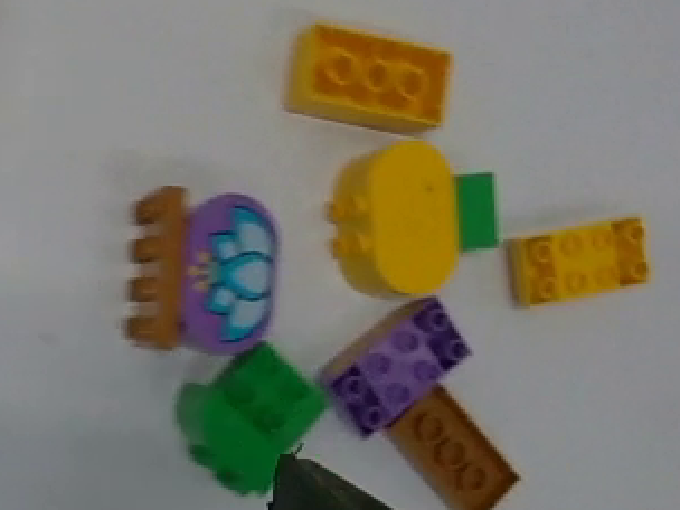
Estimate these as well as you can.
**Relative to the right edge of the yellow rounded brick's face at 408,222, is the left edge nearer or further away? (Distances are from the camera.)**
Nearer.

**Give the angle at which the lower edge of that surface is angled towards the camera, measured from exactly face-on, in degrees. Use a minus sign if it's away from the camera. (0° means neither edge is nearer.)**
6

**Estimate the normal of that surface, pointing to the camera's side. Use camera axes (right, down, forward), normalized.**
[0.45, -0.06, -0.89]

